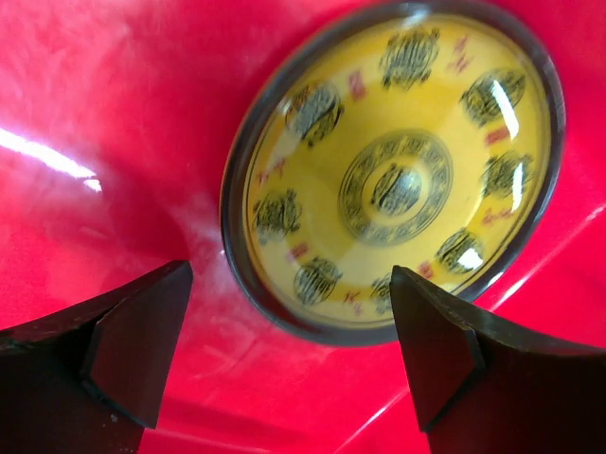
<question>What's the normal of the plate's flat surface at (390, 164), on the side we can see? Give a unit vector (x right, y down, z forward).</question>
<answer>[0.27, 0.46, -0.84]</answer>
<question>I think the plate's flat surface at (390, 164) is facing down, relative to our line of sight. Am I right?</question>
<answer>yes</answer>
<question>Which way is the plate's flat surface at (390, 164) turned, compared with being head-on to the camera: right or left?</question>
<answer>right</answer>
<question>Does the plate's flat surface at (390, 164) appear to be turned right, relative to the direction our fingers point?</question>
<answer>yes</answer>
